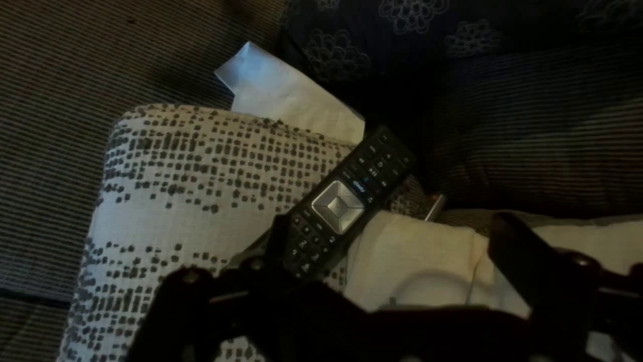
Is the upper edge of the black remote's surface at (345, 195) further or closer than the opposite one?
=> further
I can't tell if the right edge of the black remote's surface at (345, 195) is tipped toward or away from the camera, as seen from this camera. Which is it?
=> away
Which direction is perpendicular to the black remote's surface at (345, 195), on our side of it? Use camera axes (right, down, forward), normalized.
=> (0.27, -0.30, -0.91)
